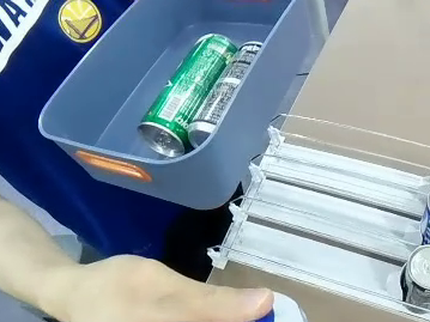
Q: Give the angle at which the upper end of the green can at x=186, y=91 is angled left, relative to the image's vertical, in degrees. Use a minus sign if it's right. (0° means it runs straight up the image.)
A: -32
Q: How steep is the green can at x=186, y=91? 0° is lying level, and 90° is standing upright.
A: 3°
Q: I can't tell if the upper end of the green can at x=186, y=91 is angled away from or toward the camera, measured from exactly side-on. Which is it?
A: away from the camera
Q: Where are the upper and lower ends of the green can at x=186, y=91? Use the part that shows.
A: x=222, y=35 and x=152, y=149
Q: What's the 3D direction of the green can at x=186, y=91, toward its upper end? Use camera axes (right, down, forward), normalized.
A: x=0.43, y=-0.83, z=0.35
